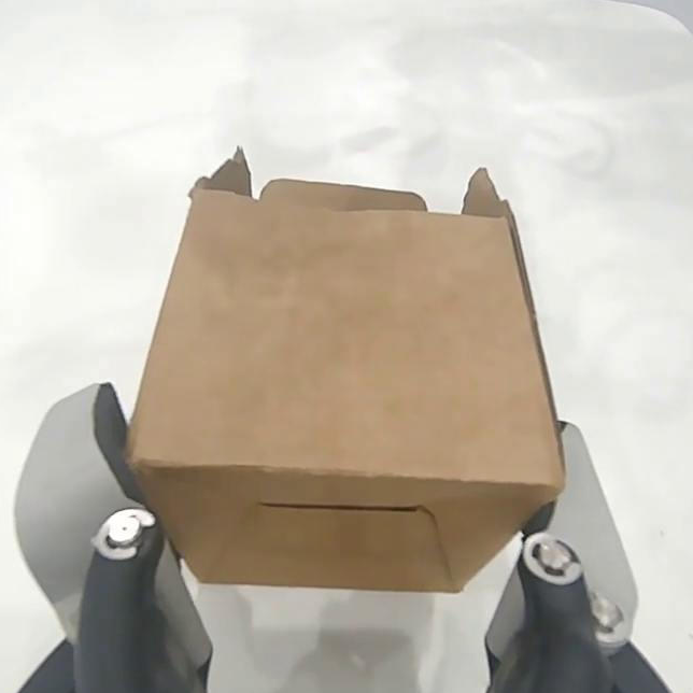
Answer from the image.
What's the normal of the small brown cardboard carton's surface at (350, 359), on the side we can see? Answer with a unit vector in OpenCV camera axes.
x=0.06, y=-0.67, z=-0.74
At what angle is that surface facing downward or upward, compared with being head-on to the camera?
up by 41 degrees
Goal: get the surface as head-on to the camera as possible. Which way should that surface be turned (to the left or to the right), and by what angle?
turn it left by 5 degrees
